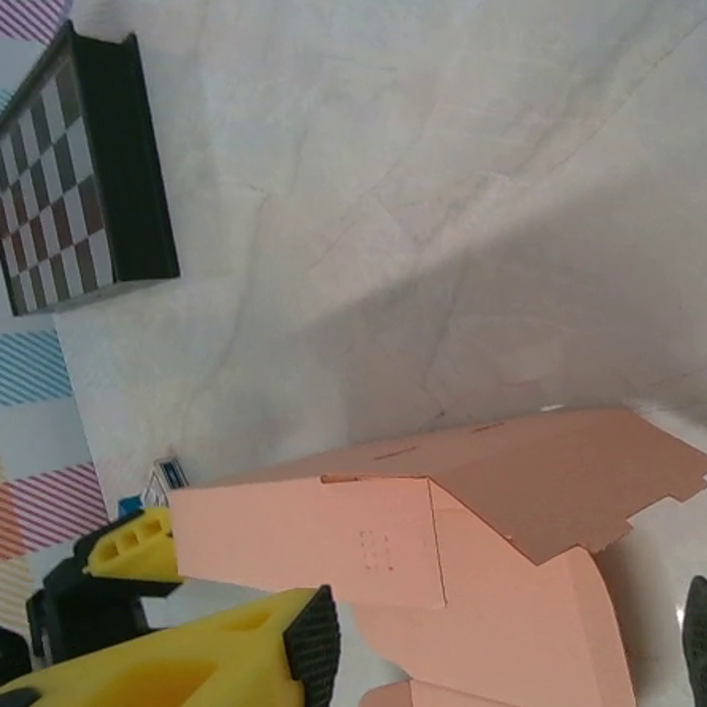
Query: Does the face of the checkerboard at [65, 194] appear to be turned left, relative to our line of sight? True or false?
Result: true
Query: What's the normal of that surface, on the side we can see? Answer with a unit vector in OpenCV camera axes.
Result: [-0.81, 0.15, -0.57]
